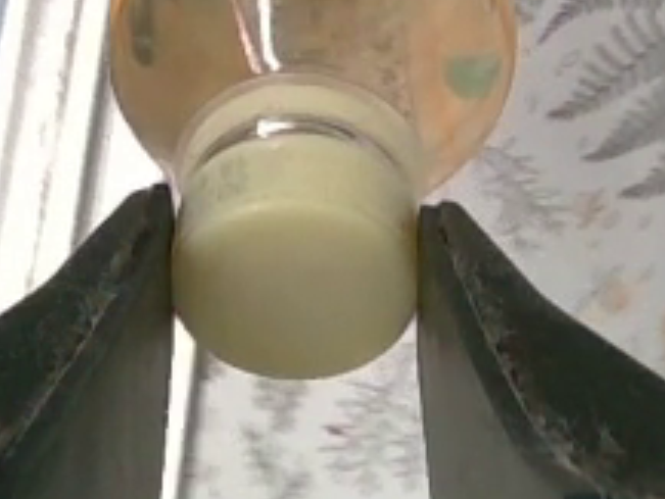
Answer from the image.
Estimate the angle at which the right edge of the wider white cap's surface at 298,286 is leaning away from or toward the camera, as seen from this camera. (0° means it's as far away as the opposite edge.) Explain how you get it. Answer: Normal (right, down, forward): [0.04, 0.66, -0.75]
Result: Away by 1°.
